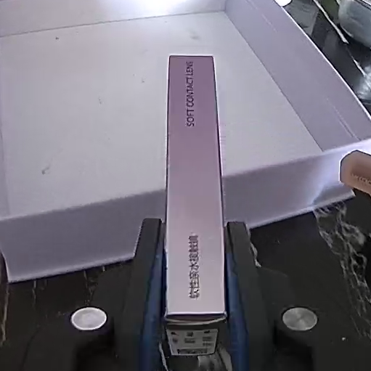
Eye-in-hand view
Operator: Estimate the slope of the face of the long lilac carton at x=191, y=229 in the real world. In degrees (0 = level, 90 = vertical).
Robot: 6°
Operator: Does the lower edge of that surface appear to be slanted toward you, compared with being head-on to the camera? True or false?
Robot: True
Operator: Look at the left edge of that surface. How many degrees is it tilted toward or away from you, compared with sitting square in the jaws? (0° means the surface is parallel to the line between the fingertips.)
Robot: Toward by 3°
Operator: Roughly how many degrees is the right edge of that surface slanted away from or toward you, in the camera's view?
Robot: Away by 4°
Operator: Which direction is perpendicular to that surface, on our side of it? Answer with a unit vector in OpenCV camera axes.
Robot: (0.06, -0.51, -0.86)
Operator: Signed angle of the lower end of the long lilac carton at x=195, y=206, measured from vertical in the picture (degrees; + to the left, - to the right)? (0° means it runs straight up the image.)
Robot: 0
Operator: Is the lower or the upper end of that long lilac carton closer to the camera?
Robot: Lower
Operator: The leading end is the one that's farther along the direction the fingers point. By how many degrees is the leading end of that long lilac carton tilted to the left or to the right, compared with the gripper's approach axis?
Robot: Right by 1°
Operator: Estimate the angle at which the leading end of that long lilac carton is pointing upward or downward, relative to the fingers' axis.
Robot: Up by 36°
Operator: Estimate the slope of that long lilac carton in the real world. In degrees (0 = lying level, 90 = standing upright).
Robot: 5°
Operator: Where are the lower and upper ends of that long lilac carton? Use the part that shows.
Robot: x=194, y=356 and x=195, y=56
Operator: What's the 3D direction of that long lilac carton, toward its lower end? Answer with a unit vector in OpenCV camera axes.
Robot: (-0.01, 0.87, -0.50)
